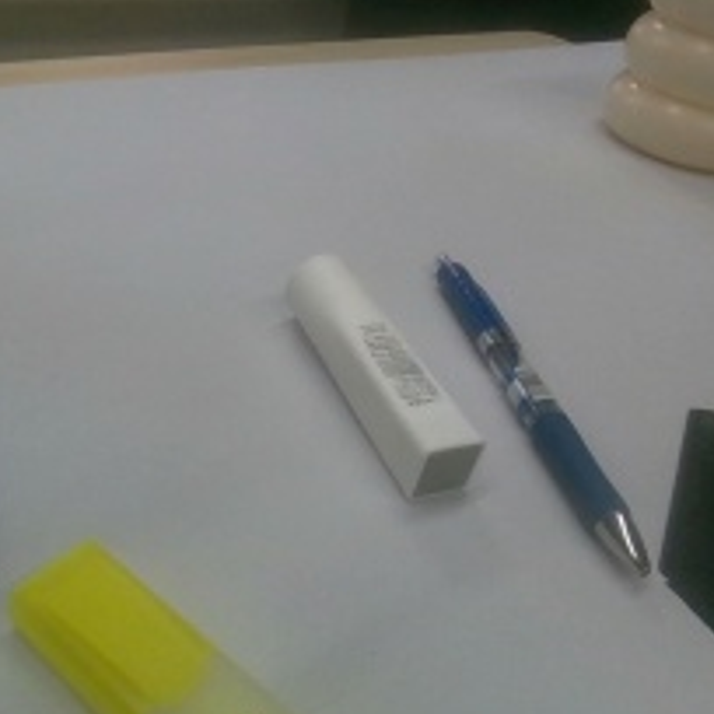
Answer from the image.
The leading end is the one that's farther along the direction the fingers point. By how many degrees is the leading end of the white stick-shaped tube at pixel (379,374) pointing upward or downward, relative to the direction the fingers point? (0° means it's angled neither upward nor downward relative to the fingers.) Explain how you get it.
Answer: Ends: upper (302,263); lower (458,489)
Axis, lower to upper (right, down, forward): x=-0.43, y=-0.64, z=0.63
Fingers: x=-0.13, y=-0.27, z=0.95
Result: Upward by 27°
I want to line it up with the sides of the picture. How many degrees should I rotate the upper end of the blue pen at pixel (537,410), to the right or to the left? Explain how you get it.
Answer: Ends: upper (440,259); lower (642,575)
Result: Turn it to the right by 33°
